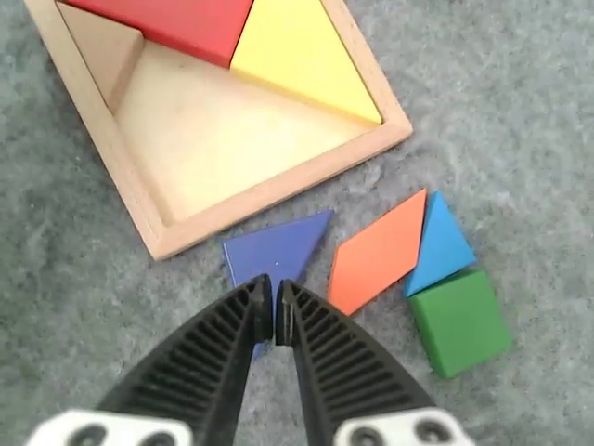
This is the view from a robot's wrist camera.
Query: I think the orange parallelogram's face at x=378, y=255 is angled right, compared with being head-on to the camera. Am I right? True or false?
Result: true
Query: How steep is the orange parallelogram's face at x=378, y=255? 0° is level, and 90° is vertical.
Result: 2 degrees
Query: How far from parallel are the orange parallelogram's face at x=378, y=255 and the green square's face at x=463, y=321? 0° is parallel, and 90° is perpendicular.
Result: 1 degree
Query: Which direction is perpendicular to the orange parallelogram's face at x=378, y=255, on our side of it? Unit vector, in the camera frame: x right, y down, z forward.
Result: x=0.14, y=-0.16, z=-0.98
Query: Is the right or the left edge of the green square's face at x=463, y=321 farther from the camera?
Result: the right edge
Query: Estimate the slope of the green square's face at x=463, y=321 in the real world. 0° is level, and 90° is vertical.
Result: 2 degrees
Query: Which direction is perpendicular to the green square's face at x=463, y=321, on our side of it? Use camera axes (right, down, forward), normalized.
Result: x=0.17, y=-0.15, z=-0.97
